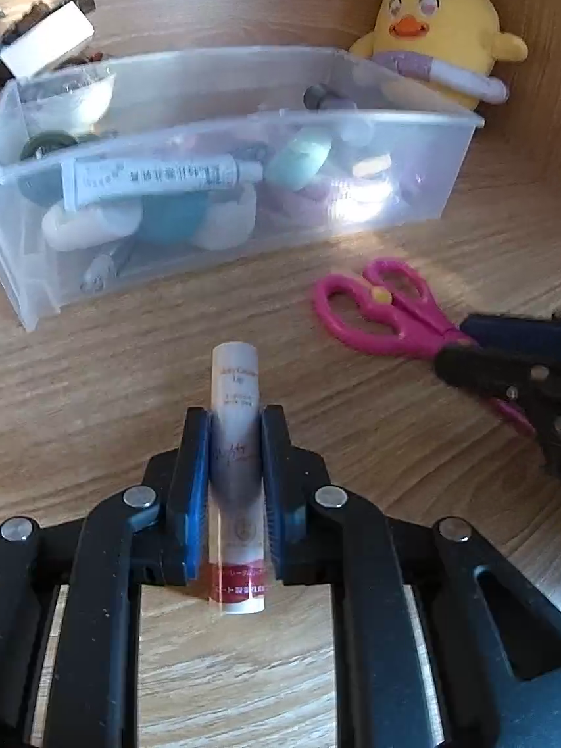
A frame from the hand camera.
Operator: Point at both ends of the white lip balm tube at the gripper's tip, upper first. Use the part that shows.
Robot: (238, 342) and (235, 613)
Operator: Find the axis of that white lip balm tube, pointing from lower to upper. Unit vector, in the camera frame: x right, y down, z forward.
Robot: (-0.03, -0.95, 0.32)
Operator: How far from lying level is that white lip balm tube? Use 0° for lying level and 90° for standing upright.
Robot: 15°
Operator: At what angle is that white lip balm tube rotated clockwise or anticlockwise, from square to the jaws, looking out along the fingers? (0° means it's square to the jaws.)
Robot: clockwise by 1°
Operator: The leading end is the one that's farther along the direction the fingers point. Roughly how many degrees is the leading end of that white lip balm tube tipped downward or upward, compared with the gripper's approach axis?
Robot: up by 48°
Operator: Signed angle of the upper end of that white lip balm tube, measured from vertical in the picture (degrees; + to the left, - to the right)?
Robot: -1
